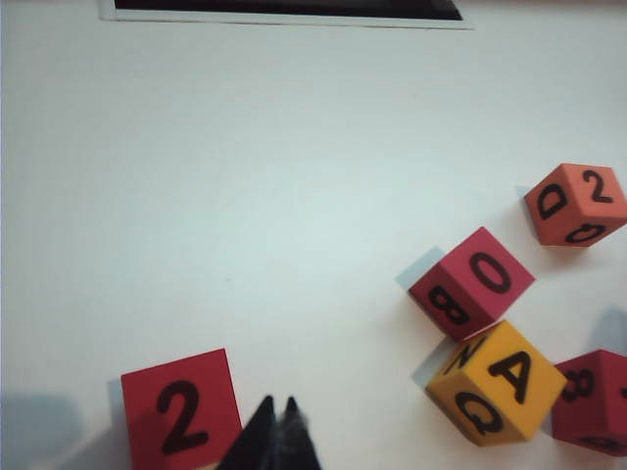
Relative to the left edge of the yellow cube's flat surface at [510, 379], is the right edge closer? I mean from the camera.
No

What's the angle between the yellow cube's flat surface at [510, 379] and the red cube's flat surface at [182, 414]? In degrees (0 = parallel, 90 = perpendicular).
1°

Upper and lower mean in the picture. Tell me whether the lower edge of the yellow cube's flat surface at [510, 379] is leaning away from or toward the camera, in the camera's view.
Toward

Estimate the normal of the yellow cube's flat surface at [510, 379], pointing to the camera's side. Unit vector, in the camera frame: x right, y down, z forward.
x=0.22, y=-0.48, z=-0.85

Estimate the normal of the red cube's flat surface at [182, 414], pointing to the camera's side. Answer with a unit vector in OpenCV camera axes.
x=0.22, y=-0.49, z=-0.85

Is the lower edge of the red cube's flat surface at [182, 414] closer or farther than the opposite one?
Closer

